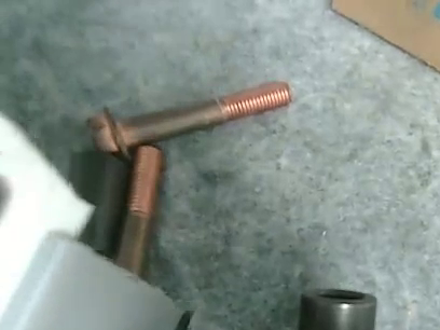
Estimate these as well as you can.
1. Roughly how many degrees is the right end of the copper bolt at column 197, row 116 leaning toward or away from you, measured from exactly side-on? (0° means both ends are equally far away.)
13 degrees away from me
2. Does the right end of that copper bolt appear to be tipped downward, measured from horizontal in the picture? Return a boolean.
false
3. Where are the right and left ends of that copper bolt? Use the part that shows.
column 290, row 92 and column 94, row 142
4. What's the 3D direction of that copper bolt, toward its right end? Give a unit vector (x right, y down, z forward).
(0.93, -0.31, 0.22)
